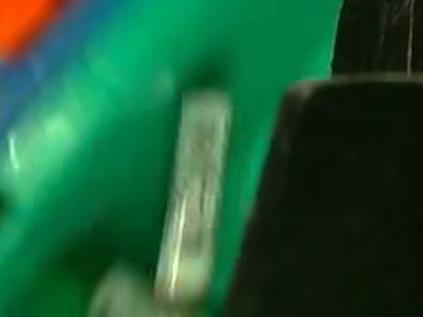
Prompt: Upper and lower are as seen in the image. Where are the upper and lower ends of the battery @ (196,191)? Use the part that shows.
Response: (210,89) and (180,303)

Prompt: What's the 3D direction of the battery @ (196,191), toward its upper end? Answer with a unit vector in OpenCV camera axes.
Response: x=0.08, y=-0.97, z=-0.21

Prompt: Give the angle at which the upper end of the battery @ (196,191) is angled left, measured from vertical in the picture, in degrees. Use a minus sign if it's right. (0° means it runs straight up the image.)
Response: -8

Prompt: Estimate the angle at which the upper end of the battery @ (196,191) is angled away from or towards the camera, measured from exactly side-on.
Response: 14 degrees towards

